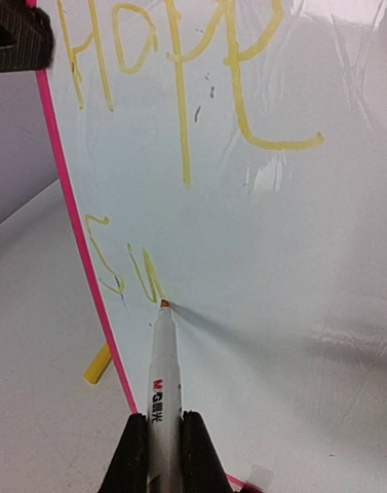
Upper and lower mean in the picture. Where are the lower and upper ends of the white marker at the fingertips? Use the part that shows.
(163, 492) and (166, 300)
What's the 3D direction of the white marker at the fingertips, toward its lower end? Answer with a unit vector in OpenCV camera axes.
x=0.06, y=0.44, z=-0.90
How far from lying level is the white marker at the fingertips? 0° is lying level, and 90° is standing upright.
18°
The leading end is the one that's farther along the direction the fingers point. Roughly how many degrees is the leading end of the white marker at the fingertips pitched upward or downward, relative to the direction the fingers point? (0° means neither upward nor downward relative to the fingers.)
Down by 1°
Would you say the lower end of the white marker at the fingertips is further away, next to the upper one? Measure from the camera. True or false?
False
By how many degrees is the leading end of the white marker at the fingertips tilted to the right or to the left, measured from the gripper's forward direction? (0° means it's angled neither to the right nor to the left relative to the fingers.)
0°
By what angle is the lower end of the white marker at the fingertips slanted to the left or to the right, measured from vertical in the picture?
Left by 1°
